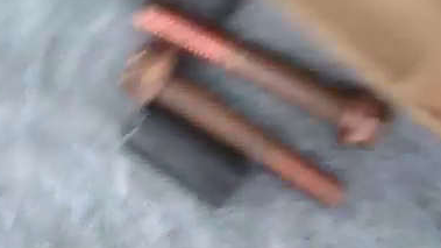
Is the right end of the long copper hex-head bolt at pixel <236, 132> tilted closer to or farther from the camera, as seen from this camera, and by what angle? farther from the camera by 16°
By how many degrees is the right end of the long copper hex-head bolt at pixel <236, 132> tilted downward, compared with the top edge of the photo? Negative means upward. 33
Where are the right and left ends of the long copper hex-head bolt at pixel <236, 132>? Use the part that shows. <342, 200> and <127, 62>
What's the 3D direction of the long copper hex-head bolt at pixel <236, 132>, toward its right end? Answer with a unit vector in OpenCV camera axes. (0.82, 0.52, 0.23)
